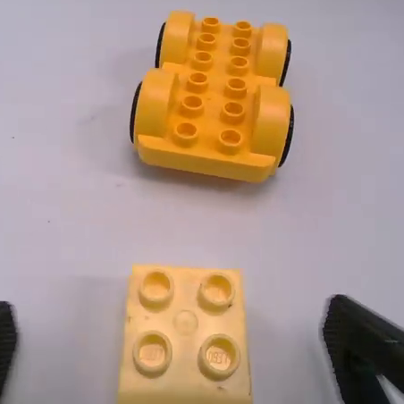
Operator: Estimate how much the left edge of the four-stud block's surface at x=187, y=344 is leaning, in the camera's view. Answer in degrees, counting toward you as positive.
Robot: 4
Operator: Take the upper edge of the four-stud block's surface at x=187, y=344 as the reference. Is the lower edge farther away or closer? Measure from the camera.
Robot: Closer
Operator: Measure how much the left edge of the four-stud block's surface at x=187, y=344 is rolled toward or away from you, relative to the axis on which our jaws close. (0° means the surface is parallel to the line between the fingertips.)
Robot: Toward by 2°
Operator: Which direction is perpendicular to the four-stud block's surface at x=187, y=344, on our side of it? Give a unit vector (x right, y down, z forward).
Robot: [0.10, -0.54, -0.83]
